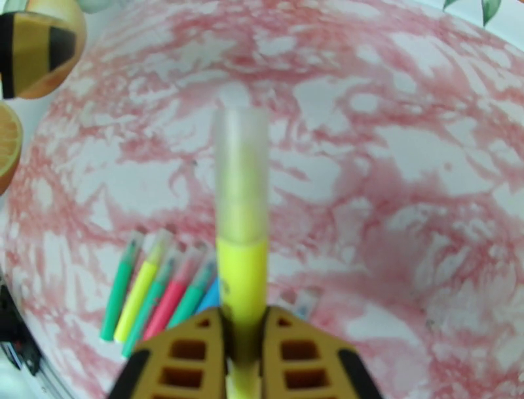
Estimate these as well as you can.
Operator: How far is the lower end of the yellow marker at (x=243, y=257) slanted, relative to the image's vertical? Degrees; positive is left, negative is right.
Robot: -1
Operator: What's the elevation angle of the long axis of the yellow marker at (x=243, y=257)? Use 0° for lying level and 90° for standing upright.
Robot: 31°
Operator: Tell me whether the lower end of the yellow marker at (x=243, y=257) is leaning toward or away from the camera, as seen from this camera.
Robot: away from the camera
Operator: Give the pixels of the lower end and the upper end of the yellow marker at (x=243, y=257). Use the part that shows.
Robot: (x=245, y=398) and (x=242, y=109)
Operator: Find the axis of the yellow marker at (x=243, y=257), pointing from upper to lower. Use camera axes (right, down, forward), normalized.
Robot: (-0.01, 0.97, 0.25)
